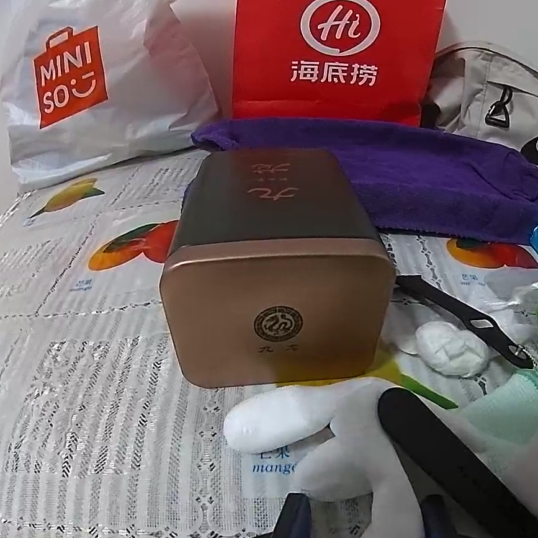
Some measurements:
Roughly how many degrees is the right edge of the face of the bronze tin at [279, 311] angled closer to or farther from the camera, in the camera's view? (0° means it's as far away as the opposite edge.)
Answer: farther by 6°
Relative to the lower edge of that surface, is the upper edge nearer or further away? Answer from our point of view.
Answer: nearer
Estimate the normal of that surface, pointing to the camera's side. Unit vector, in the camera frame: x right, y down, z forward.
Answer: [0.06, 0.53, -0.85]
